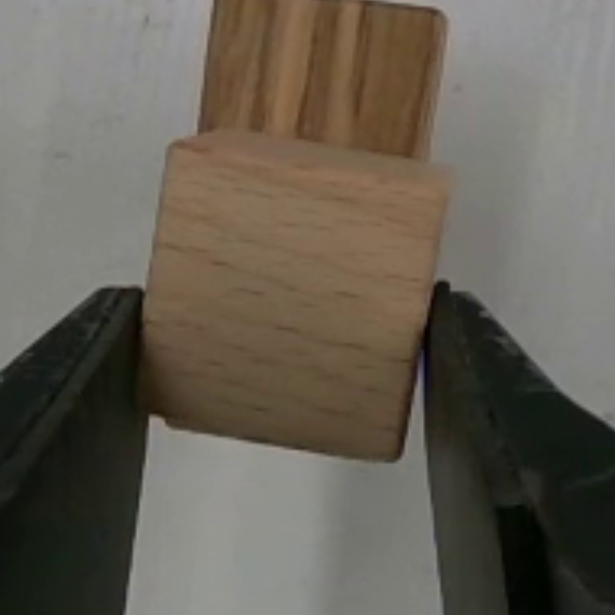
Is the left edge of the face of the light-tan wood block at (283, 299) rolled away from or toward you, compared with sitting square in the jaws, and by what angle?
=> Away by 6°.
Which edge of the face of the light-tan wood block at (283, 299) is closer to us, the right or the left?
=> Right.
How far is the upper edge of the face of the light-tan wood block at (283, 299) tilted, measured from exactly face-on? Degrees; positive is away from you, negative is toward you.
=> -13
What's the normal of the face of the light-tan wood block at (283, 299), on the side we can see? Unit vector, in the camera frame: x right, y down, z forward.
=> (-0.12, 0.24, -0.96)
